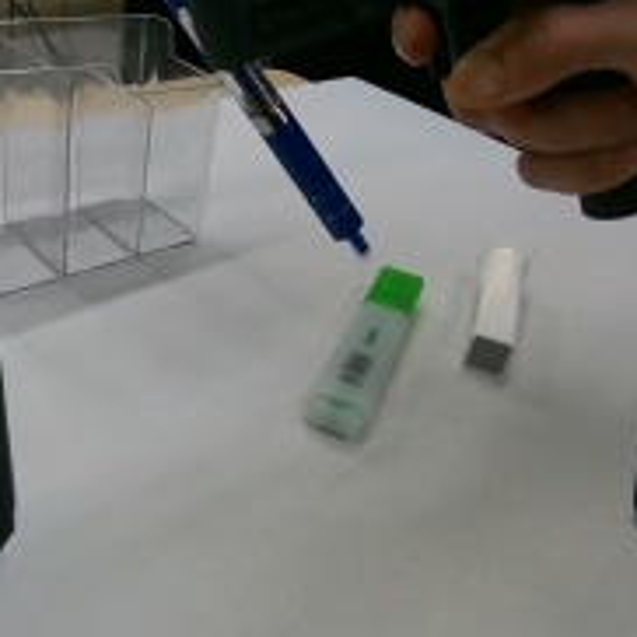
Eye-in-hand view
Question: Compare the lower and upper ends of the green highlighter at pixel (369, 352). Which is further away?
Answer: upper

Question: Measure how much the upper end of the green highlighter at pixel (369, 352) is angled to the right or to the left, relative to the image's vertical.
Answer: 25° right

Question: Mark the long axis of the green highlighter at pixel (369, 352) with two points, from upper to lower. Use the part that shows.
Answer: (406, 271) and (331, 432)

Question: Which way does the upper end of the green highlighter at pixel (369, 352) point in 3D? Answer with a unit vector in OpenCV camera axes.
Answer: x=0.30, y=-0.50, z=0.81

